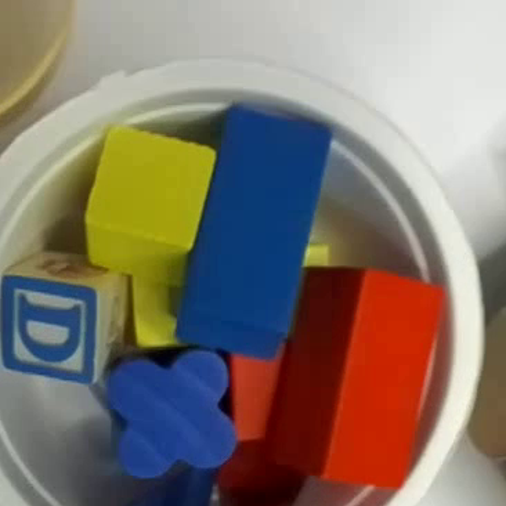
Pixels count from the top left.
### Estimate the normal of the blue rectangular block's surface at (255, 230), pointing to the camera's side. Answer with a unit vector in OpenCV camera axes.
[0.15, -0.34, -0.93]

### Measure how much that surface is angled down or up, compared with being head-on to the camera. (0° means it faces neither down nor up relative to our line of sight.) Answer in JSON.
{"direction": "up", "degrees": 21}

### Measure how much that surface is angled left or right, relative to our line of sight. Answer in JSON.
{"direction": "right", "degrees": 9}

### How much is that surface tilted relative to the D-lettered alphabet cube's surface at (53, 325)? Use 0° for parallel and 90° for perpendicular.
38 deg

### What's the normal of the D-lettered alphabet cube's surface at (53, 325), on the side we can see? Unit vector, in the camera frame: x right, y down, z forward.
[-0.16, 0.23, -0.96]

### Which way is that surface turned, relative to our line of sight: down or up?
down

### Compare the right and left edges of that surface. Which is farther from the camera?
the left edge

